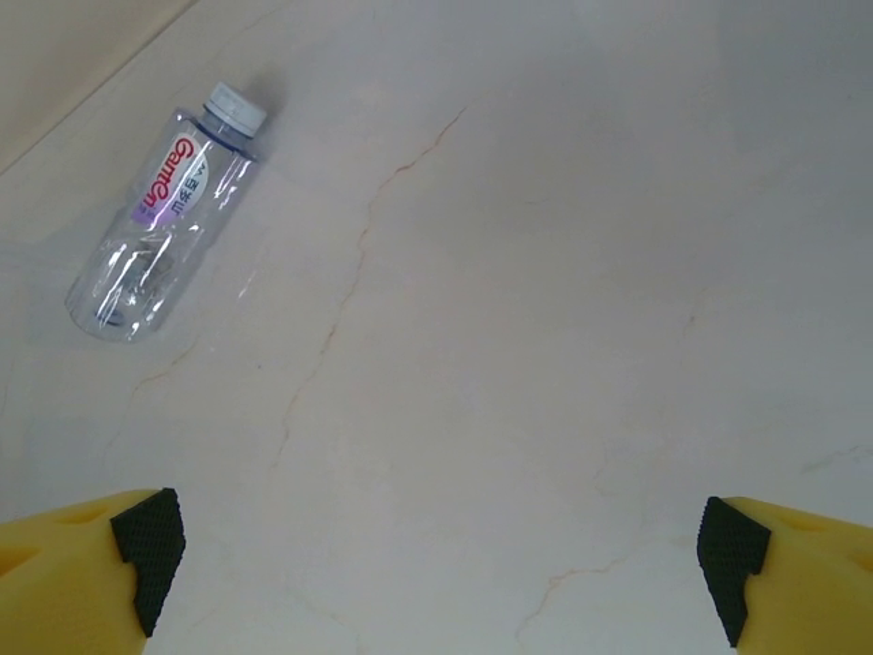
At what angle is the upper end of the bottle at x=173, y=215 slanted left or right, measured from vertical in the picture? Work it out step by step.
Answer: Ends: upper x=244, y=96; lower x=100, y=338
Result: 31° right
